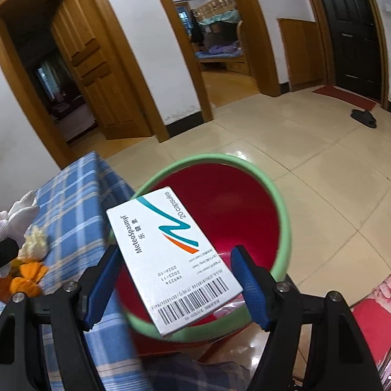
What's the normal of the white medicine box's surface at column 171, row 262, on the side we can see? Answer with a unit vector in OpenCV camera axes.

[0.05, -0.68, -0.73]

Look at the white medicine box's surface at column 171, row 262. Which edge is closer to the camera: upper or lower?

the lower edge

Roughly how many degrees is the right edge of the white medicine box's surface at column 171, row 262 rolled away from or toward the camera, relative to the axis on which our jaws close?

2 deg toward the camera

